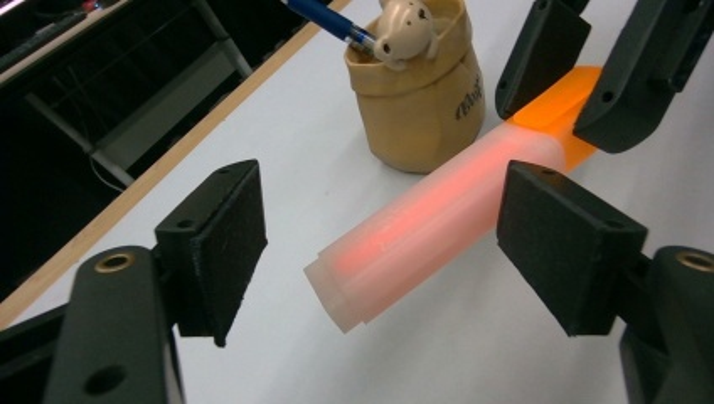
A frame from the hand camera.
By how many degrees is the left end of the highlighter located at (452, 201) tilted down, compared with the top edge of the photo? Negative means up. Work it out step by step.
Ends: left (323, 308); right (605, 74)
Result: 40
